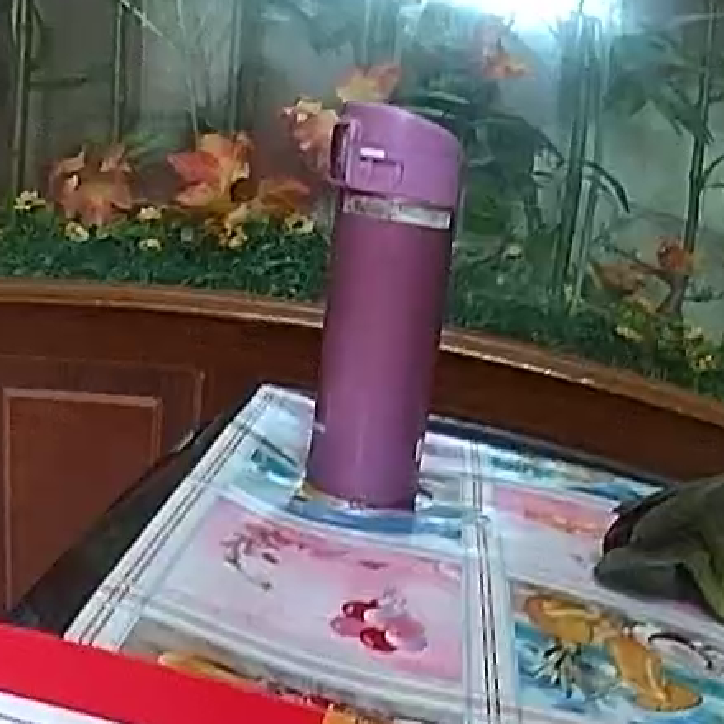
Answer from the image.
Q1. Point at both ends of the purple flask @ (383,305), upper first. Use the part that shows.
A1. (401,106) and (359,506)

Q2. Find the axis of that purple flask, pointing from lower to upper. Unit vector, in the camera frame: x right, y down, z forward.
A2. [0.13, -0.97, -0.19]

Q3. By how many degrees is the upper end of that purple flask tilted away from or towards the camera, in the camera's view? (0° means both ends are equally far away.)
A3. towards the camera by 8 deg

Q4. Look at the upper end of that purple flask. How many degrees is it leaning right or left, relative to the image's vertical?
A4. right by 6 deg

